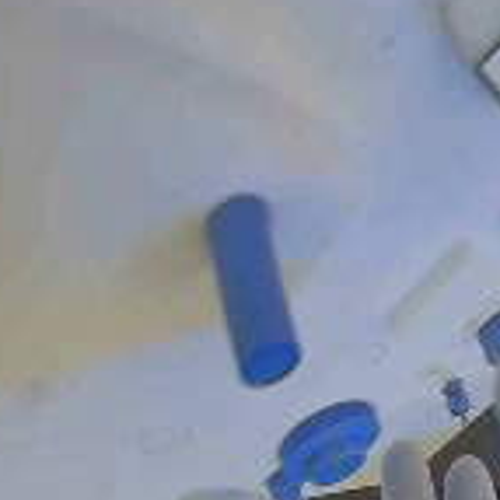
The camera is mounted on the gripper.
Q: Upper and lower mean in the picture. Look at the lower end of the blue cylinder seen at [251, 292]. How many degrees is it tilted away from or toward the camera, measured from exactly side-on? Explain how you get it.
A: Ends: lower [276, 381]; upper [230, 198]
Axis, upper to lower (right, down, forward): [0.24, 0.71, -0.66]
Result: toward by 39 degrees
